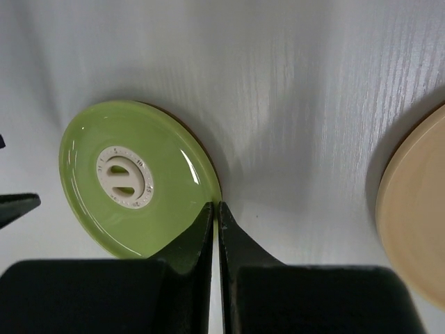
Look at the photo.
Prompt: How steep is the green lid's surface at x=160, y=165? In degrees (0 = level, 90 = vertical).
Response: 1 degree

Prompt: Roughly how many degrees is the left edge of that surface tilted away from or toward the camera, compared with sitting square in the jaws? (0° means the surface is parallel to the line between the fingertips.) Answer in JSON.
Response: {"direction": "away", "degrees": 20}

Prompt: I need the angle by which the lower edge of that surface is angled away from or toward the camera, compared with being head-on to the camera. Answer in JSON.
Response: {"direction": "away", "degrees": 24}

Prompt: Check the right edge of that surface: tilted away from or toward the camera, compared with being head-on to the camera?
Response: Toward

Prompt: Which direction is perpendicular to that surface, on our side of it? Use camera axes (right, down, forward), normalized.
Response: [-0.33, 0.36, -0.87]

